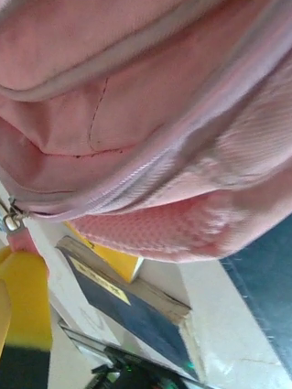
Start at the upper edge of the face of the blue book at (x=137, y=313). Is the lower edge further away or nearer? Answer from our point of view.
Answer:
Further away
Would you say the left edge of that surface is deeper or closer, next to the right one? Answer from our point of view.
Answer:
Deeper
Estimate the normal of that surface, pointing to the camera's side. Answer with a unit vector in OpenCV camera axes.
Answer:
[-0.63, 0.60, -0.49]
